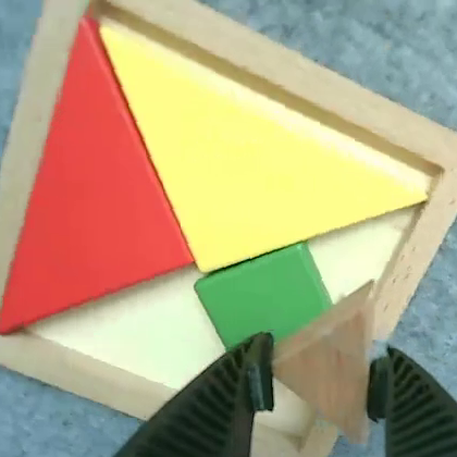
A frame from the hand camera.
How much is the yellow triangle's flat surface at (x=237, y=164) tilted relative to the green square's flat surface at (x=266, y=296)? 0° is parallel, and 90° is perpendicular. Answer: 1 degree
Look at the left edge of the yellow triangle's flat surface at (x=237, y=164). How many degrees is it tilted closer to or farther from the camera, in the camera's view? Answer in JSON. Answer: {"direction": "farther", "degrees": 12}
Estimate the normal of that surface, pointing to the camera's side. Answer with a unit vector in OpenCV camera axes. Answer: [-0.22, 0.20, -0.96]
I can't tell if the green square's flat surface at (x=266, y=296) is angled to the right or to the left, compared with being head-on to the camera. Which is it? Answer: left
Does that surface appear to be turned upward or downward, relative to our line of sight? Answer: down
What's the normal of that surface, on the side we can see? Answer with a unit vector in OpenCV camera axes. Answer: [-0.21, 0.21, -0.96]
